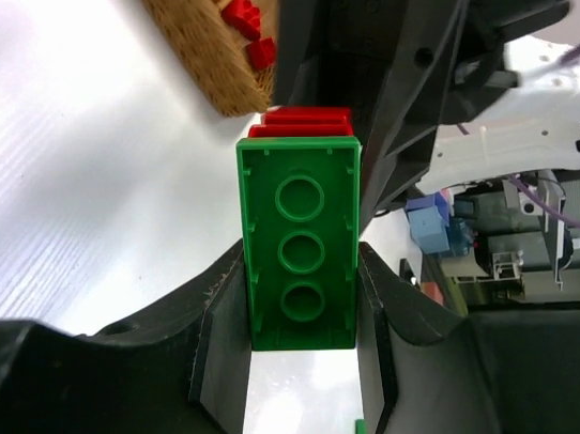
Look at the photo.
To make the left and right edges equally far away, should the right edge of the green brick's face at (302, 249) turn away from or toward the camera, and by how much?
Turn it 3 degrees away from the camera
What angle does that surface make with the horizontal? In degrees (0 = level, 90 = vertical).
69 degrees
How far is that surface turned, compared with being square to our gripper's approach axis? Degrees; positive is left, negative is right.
1
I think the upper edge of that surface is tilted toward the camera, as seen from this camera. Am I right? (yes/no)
Yes
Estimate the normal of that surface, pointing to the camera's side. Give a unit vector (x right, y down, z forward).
[-0.08, 0.29, -0.95]
